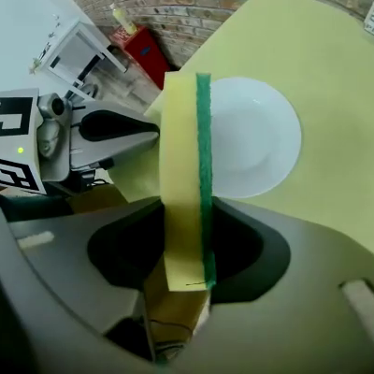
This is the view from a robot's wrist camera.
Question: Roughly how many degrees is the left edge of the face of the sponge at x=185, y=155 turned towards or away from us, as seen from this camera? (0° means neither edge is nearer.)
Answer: Away from us by 3°.

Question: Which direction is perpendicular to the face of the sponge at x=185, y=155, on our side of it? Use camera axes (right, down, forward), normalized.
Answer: (-0.04, 0.14, -0.99)

